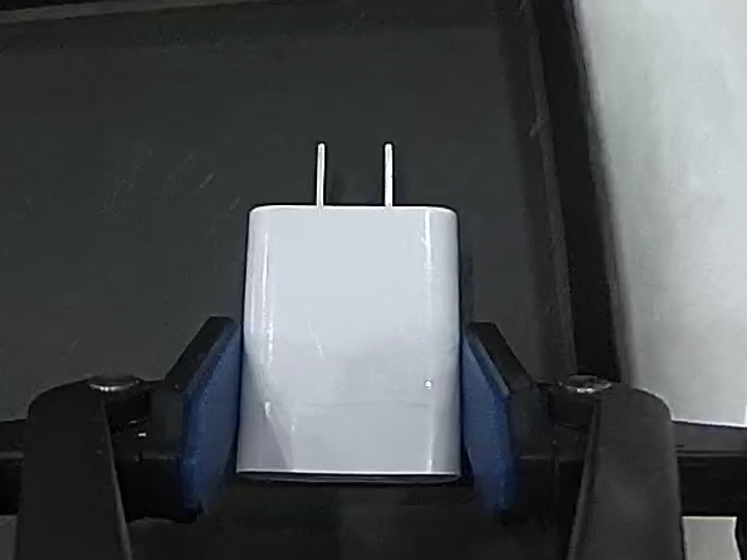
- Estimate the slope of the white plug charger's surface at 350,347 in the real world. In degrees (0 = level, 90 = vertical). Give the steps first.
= Normal (right, down, forward): [-0.04, -0.30, -0.95]
Up: [-0.05, -0.28, -0.96]
Result: 1 degree.
